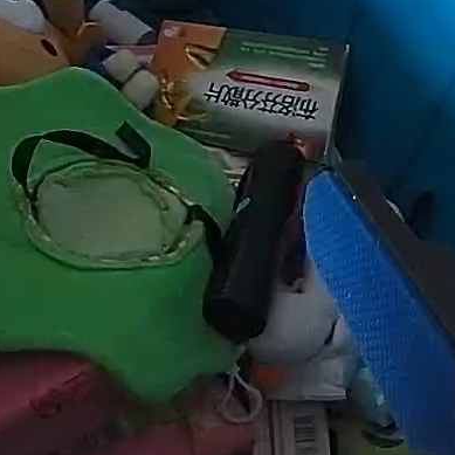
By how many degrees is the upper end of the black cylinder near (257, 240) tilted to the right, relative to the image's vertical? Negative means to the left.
18
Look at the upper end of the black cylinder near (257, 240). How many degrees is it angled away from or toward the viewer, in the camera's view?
49 deg away
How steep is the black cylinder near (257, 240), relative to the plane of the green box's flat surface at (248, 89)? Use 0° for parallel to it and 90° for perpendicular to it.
44 deg
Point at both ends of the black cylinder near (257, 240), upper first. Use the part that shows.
(287, 138) and (222, 340)
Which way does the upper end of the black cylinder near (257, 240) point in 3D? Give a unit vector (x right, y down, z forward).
(0.23, -0.63, 0.74)
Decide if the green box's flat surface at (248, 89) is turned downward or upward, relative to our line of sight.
Up
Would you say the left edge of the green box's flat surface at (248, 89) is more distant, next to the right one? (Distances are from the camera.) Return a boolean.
True
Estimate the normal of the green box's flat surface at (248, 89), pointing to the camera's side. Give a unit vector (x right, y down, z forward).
(-0.21, -0.11, -0.97)
